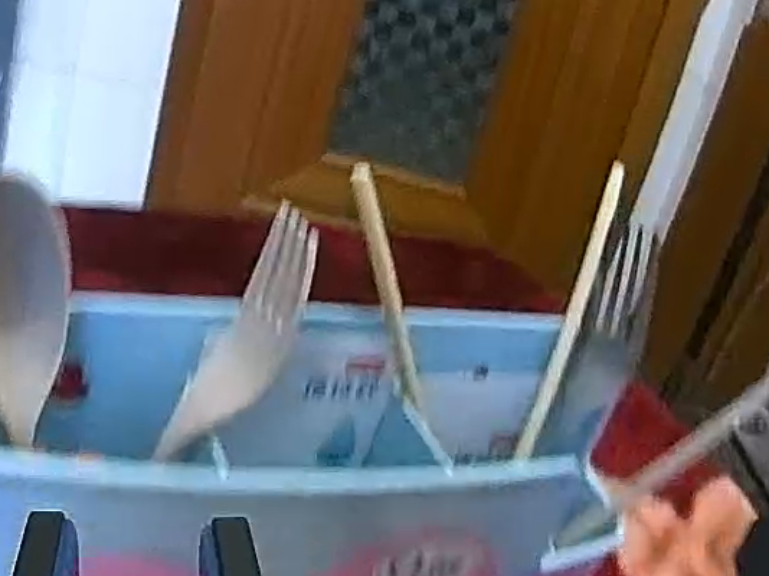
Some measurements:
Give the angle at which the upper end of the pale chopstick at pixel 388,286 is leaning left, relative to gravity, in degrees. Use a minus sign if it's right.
30

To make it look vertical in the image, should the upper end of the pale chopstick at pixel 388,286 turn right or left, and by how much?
turn it 13 degrees right

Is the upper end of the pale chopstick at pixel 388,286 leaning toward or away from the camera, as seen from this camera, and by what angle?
24 degrees toward the camera

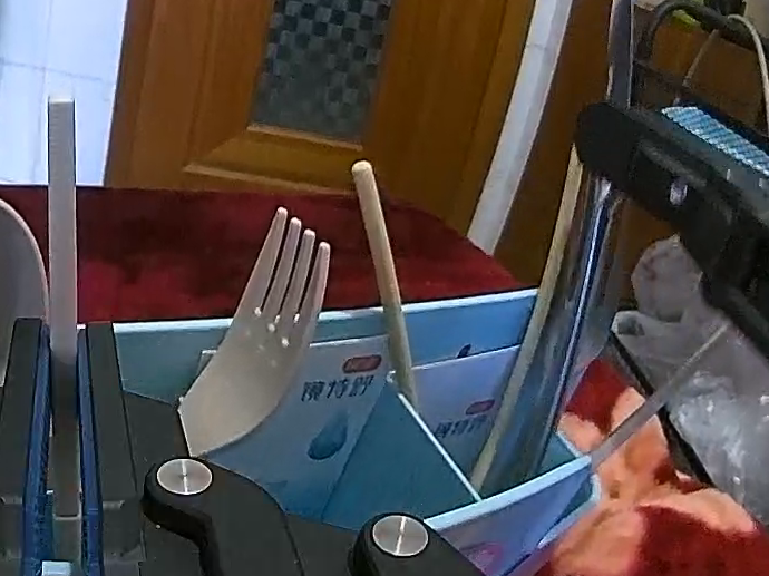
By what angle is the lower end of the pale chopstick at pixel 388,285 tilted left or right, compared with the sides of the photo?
11 degrees right

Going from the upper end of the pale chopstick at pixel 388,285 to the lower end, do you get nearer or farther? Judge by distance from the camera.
farther

